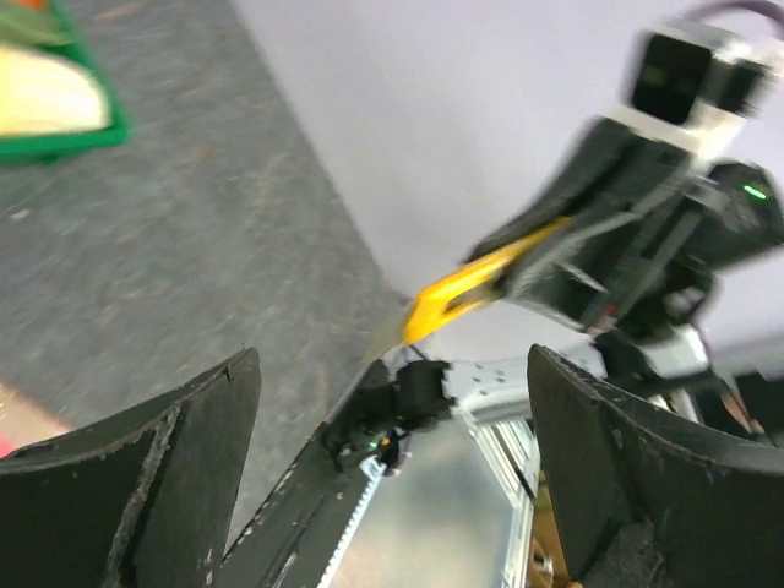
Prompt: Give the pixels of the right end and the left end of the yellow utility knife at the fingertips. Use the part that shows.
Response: (564, 215) and (367, 361)

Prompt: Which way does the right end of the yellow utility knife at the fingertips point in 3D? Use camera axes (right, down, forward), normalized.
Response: x=0.72, y=-0.48, z=0.50

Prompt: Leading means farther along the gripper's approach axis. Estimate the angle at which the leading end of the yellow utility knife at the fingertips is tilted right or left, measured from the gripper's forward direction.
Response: Right by 46 deg.

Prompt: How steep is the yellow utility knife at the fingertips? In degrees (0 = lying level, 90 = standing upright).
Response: 30 deg.

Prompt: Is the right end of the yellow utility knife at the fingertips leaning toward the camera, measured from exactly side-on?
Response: No.

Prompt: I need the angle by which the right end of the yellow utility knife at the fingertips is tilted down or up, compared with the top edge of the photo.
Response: Up by 36 deg.

